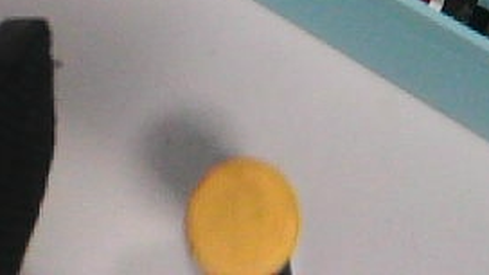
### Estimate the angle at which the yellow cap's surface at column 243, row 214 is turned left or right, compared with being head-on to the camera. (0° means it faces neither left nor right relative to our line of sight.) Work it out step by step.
Normal (right, down, forward): x=-0.10, y=-0.25, z=-0.96
Result: left by 6 degrees

